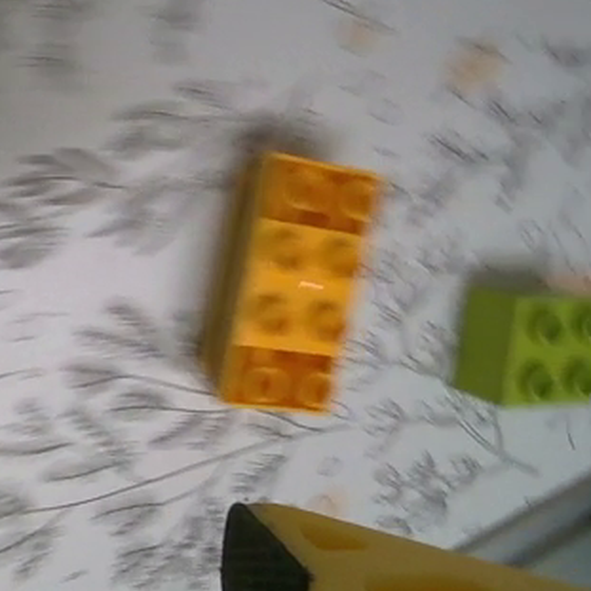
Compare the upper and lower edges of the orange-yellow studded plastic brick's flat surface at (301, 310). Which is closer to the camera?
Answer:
upper
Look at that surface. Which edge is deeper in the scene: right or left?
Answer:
right
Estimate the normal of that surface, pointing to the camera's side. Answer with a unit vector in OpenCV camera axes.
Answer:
x=0.50, y=0.18, z=-0.84
